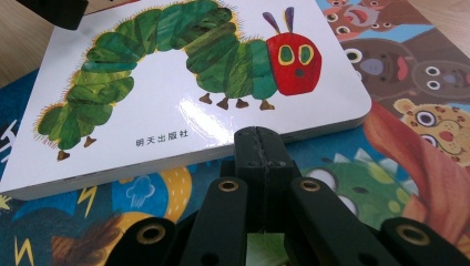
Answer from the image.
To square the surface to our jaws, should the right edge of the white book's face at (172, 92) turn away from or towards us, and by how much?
Turn it 8 degrees away from us.
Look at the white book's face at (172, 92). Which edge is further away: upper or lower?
The upper edge.
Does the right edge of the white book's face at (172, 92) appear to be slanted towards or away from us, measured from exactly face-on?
Towards us.
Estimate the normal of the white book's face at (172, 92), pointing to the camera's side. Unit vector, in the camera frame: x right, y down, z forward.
x=-0.13, y=-0.47, z=-0.88
